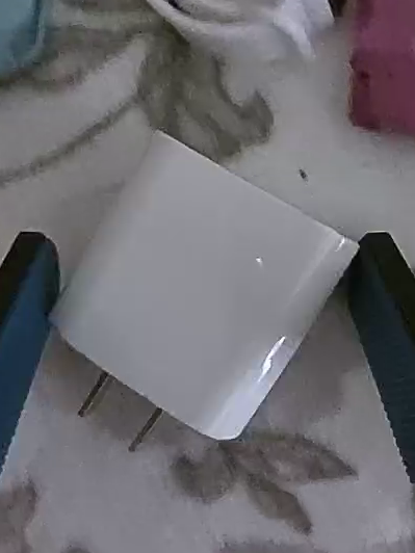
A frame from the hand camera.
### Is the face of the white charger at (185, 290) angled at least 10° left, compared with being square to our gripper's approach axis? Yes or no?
yes

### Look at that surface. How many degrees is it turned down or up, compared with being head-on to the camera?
down by 5°

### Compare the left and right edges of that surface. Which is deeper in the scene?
the left edge

